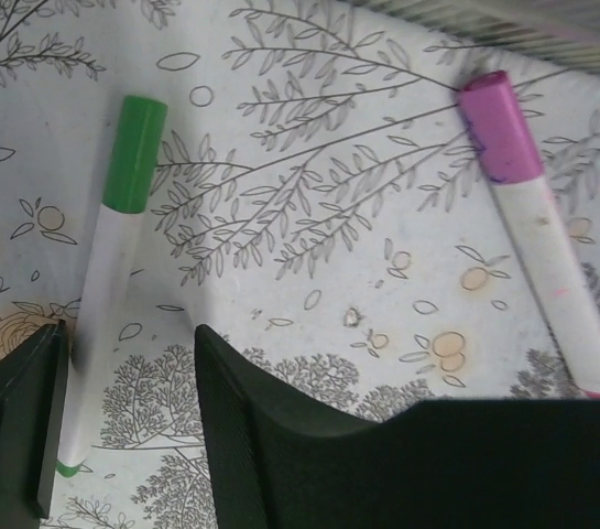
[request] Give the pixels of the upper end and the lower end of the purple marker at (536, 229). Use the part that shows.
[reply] (483, 75) and (595, 397)
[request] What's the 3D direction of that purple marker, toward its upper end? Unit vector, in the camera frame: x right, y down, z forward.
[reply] [-0.41, -0.78, -0.46]
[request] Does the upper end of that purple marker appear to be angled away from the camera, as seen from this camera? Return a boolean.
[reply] False
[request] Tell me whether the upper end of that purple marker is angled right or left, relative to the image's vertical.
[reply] Left.
